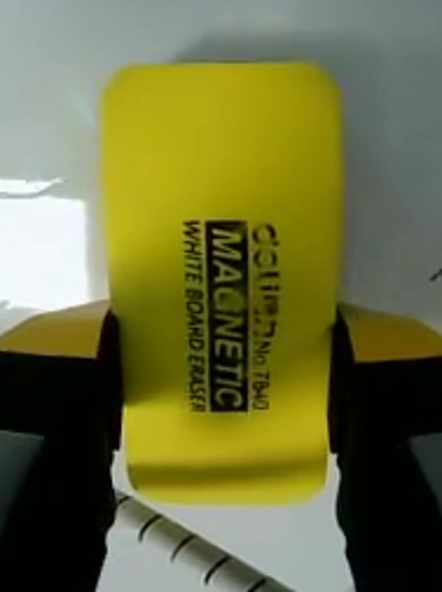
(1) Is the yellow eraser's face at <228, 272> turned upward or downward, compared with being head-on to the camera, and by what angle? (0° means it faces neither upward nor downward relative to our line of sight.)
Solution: Downward by 17°.
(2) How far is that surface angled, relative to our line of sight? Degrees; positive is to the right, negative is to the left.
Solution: -1
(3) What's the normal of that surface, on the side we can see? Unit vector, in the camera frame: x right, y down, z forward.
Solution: (-0.03, 0.33, -0.94)
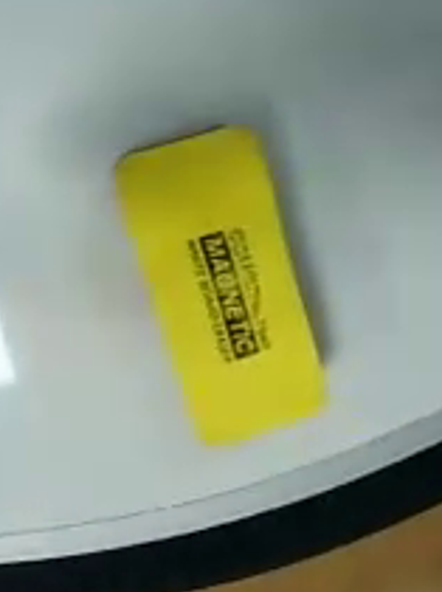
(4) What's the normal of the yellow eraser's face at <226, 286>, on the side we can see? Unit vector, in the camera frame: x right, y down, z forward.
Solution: (0.14, 0.25, -0.96)
